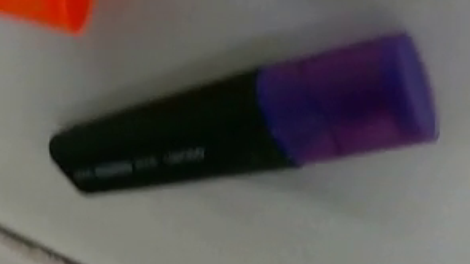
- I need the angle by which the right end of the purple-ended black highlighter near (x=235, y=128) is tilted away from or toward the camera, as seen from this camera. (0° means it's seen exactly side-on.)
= 33° toward the camera
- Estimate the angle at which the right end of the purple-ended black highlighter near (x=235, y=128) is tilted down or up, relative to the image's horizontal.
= 12° up
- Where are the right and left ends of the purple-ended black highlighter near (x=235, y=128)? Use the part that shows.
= (x=430, y=86) and (x=54, y=168)
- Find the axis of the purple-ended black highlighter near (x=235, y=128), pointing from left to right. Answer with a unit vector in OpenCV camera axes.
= x=0.84, y=-0.18, z=-0.50
